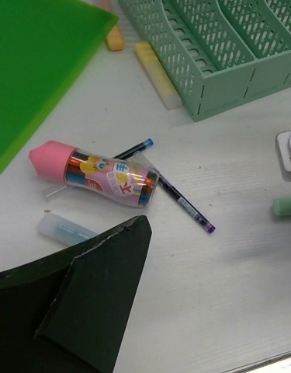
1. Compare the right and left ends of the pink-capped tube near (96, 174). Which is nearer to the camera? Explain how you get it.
Ends: right (154, 192); left (29, 154)
Axis, left to right (right, down, forward): [0.95, 0.31, -0.08]
Result: right
